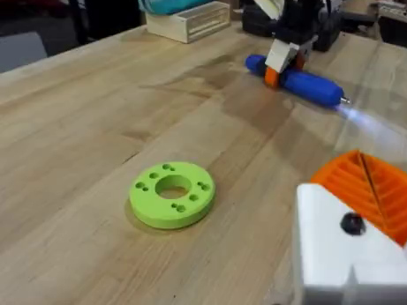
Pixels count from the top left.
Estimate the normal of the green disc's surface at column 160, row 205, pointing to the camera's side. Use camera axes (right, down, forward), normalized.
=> [-0.03, -0.77, -0.63]
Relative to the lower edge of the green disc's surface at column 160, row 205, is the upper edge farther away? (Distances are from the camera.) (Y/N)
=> Y
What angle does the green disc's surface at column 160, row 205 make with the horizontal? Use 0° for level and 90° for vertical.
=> 1 degree.
